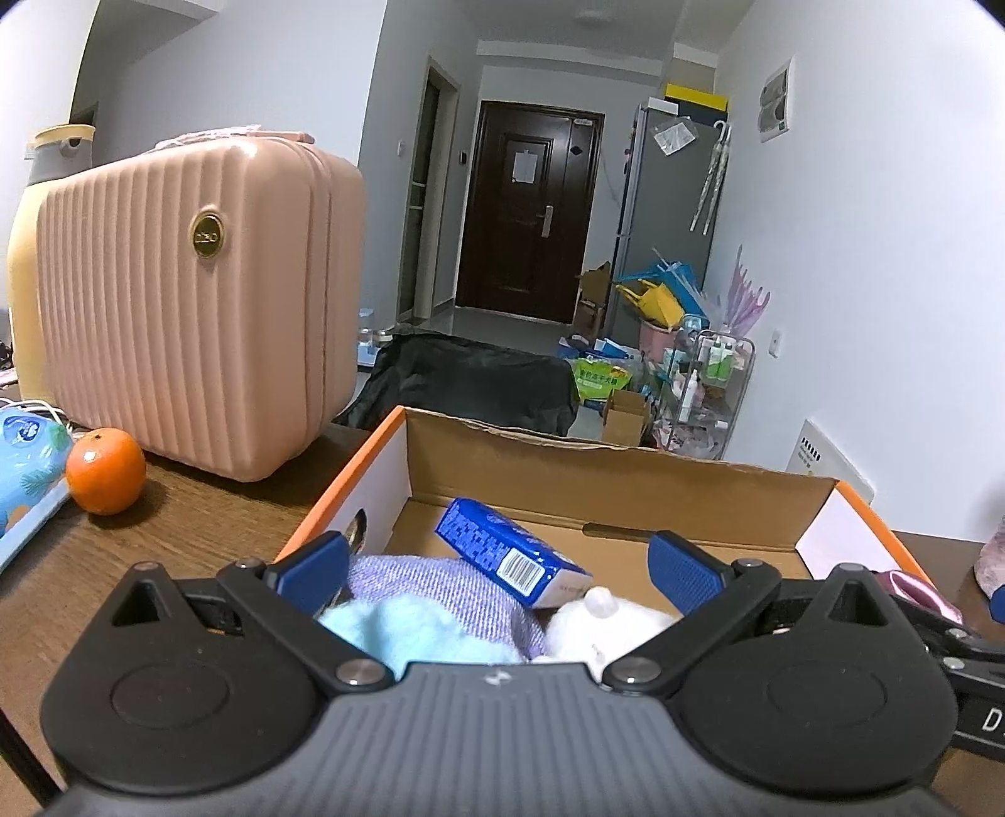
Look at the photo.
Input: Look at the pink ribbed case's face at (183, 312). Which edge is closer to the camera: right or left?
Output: right
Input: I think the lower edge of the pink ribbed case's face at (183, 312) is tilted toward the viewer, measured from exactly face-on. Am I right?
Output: no
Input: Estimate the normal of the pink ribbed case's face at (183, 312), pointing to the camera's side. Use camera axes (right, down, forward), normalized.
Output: [-0.13, 0.37, -0.92]
